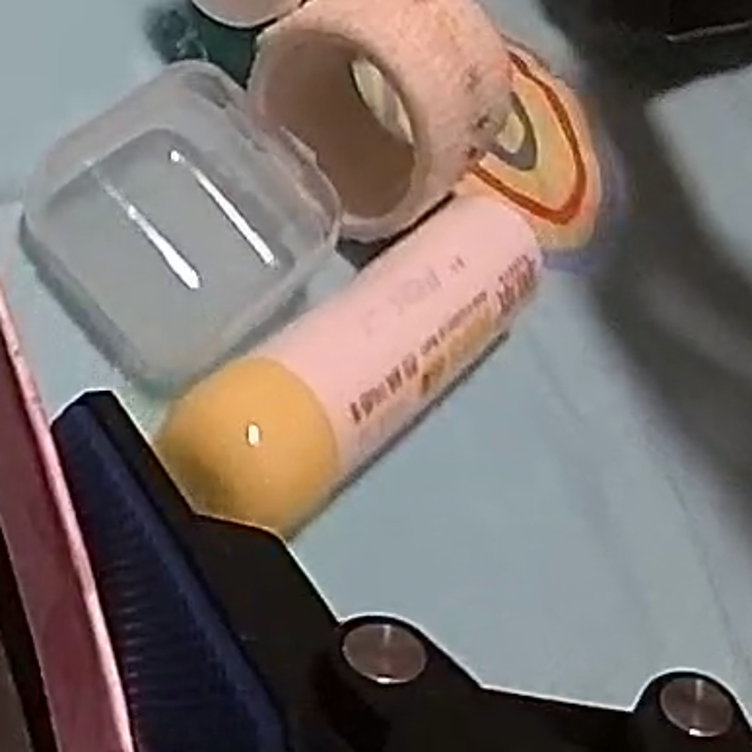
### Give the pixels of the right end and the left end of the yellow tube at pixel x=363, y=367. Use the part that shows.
x=523, y=215 and x=192, y=508

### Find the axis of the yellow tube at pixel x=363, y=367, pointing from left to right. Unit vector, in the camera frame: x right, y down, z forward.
x=0.60, y=-0.50, z=0.62

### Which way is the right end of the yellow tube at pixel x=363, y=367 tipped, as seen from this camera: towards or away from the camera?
away

